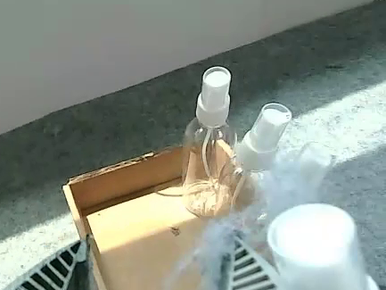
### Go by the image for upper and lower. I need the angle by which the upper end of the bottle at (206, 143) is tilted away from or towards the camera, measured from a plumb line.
2 degrees towards the camera

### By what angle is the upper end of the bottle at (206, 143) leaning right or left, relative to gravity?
3 degrees right

